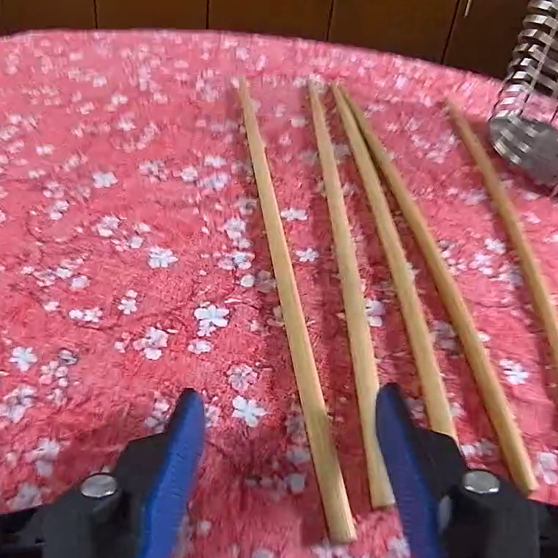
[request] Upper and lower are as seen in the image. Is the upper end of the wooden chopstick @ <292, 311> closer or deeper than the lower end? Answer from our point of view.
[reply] deeper
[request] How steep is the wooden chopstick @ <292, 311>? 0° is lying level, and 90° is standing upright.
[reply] 1 degree
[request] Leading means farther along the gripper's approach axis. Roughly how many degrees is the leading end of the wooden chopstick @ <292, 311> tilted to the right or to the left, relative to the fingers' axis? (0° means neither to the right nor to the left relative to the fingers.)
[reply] left by 12 degrees
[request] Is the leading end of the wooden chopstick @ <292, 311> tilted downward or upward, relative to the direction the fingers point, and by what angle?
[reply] up by 34 degrees
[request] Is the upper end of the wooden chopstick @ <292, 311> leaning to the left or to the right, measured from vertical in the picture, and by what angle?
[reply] left by 12 degrees
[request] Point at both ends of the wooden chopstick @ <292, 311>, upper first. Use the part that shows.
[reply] <241, 78> and <344, 543>
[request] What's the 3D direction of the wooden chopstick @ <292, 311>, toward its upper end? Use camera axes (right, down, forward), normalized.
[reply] (-0.15, -0.74, 0.65)
